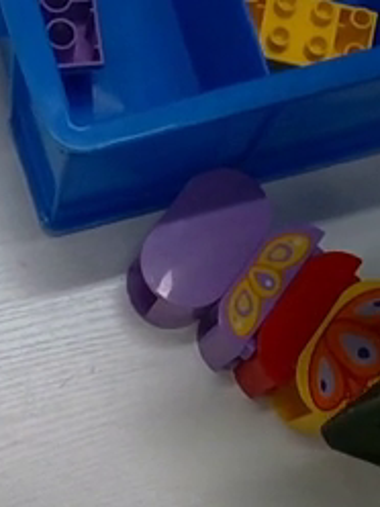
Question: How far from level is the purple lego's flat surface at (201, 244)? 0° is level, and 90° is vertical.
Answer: 3°

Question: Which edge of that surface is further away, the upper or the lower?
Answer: the upper edge

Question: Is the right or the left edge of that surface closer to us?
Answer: the left edge

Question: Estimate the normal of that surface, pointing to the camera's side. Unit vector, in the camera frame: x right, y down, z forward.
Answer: (0.23, -0.30, -0.92)

